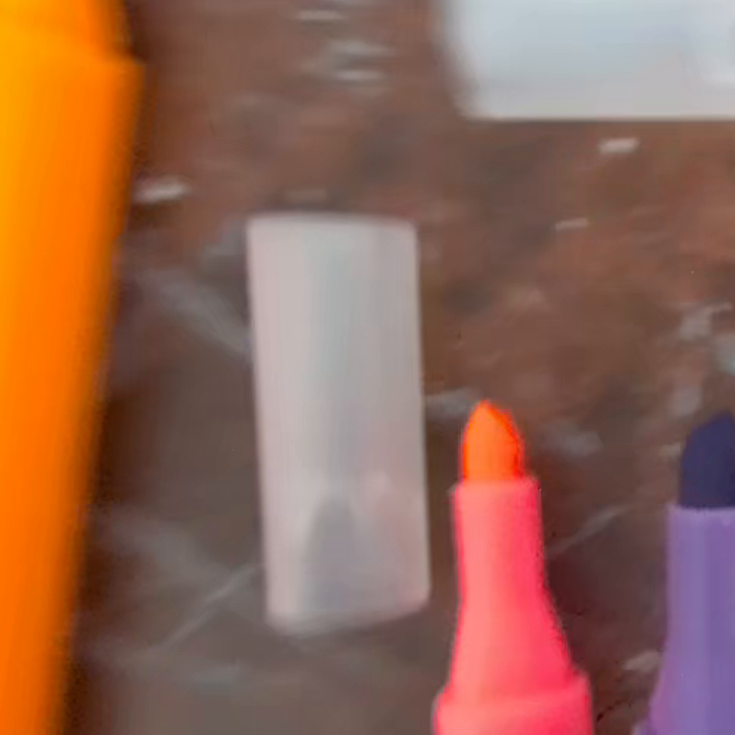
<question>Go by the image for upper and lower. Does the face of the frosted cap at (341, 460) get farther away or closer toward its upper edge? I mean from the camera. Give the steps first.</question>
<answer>Normal (right, down, forward): [-0.35, 0.07, -0.93]
Result: Closer.</answer>
